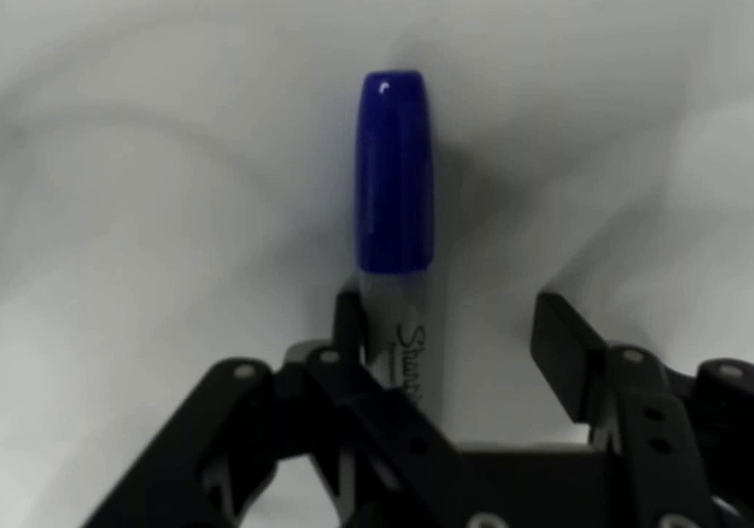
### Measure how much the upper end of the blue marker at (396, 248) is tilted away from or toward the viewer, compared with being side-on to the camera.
24° toward

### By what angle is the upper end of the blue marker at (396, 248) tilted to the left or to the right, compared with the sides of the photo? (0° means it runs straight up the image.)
2° left

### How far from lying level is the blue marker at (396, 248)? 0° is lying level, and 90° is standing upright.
1°

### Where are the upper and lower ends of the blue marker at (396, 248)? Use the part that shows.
(390, 71) and (402, 421)

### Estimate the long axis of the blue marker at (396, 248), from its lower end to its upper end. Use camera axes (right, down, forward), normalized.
[-0.05, -0.92, -0.40]

